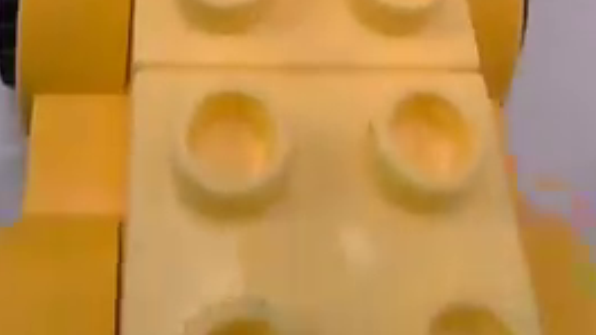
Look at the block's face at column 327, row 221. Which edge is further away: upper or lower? upper
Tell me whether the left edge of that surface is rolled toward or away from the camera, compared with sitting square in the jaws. toward
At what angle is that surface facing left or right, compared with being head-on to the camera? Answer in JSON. {"direction": "right", "degrees": 10}
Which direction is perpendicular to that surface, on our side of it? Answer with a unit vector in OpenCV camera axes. (0.14, -0.35, -0.93)
